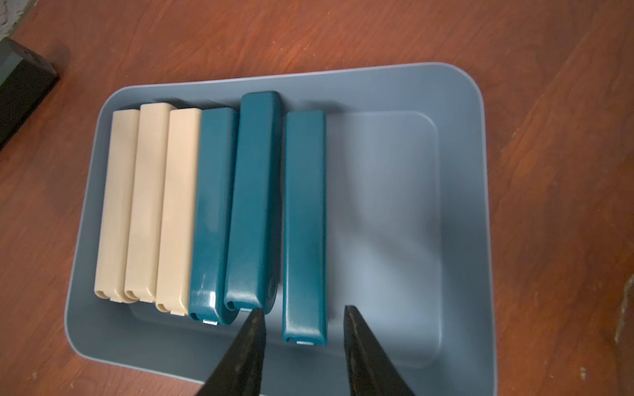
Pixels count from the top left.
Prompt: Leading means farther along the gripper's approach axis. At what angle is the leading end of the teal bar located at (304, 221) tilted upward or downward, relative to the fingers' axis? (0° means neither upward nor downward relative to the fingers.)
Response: 55° up.

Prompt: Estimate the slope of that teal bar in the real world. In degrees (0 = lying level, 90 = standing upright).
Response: 0°.

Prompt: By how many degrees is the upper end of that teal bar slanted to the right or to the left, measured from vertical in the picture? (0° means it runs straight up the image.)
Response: 0°.

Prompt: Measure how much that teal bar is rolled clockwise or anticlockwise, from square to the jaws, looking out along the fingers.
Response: 1° anticlockwise.

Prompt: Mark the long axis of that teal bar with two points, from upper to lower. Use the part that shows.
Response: (304, 110) and (305, 344)

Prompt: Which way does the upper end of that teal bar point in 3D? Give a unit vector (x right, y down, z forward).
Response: (-0.01, -0.99, 0.14)

